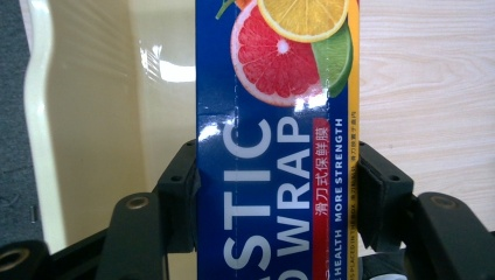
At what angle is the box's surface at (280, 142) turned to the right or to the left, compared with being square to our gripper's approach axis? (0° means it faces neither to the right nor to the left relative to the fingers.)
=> 2° right.
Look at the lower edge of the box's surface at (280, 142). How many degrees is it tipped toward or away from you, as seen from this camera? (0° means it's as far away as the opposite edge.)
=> 1° away.
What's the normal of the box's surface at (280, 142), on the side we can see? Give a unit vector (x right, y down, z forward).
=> [0.03, 0.01, -1.00]
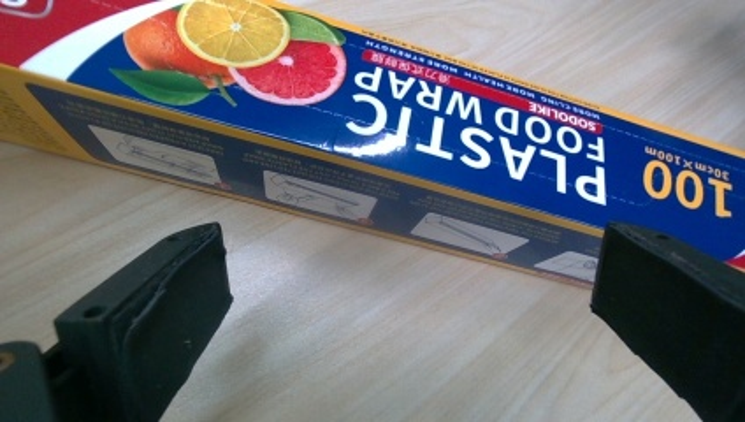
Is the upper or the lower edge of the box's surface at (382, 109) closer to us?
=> Lower.
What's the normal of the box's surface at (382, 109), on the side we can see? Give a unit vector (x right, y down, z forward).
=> [0.21, -0.35, -0.91]
